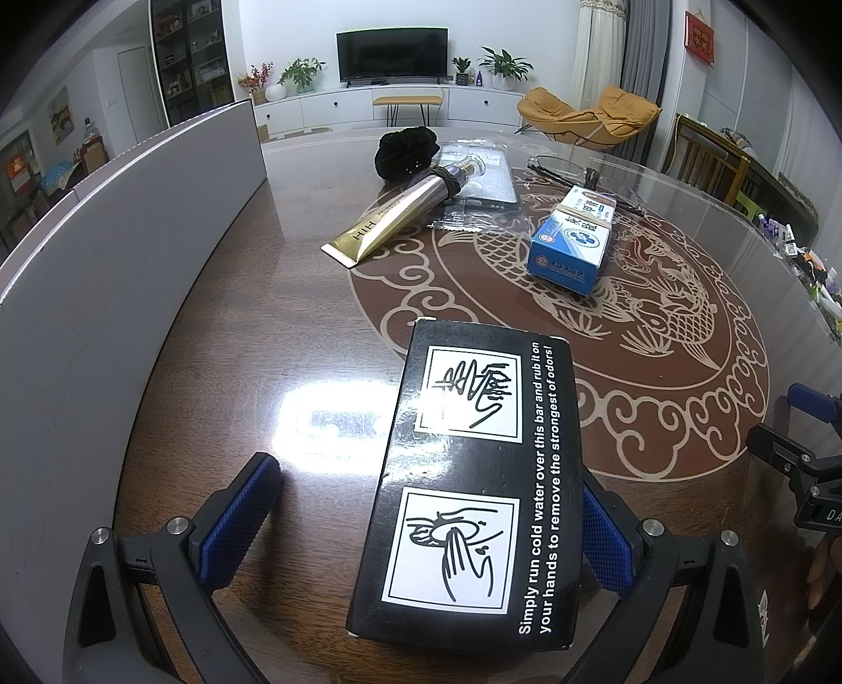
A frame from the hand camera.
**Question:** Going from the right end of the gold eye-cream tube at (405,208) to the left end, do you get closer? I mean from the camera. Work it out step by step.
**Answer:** Ends: left (332,262); right (481,160)
Axis, right to left (right, down, forward): x=-0.74, y=0.65, z=-0.17
Result: Yes

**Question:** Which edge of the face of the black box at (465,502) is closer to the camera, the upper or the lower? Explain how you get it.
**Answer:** Normal (right, down, forward): x=0.00, y=-0.63, z=-0.78
Result: The lower edge

